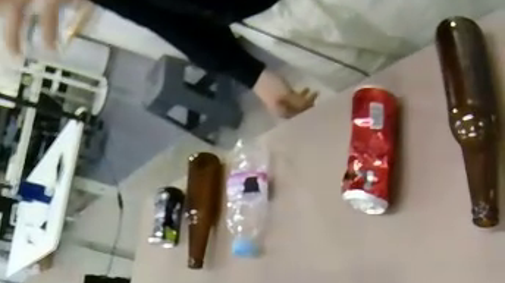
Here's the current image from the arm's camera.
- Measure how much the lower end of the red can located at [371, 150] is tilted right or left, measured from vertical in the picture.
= Left by 6 degrees
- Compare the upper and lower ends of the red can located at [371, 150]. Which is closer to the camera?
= The lower end
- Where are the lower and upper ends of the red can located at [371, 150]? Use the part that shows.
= [363, 212] and [376, 87]
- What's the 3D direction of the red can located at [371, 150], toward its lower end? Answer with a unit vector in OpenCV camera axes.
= (-0.18, 0.92, -0.35)
